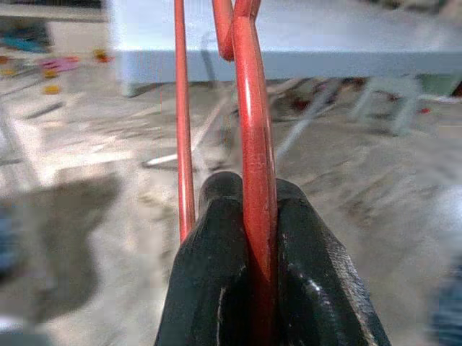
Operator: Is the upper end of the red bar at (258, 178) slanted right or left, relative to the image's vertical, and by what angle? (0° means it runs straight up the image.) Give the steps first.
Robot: Ends: upper (245, 16); lower (270, 344)
Result: left by 4 degrees
